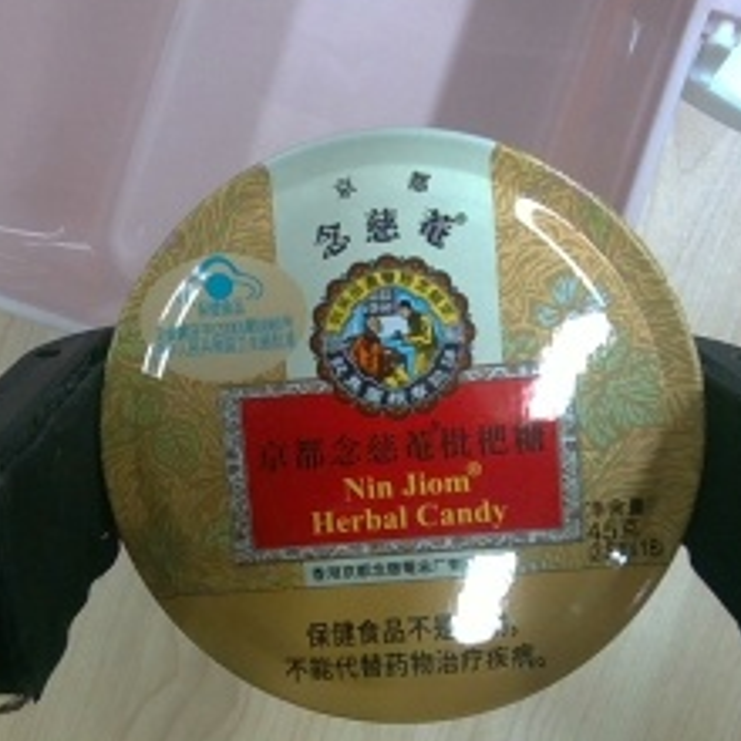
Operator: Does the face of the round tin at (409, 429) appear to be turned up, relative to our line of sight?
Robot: No.
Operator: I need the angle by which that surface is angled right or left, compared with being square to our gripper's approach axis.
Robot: Left by 2°.
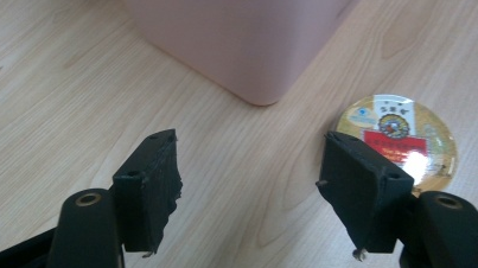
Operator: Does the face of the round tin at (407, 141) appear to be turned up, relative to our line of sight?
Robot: Yes.
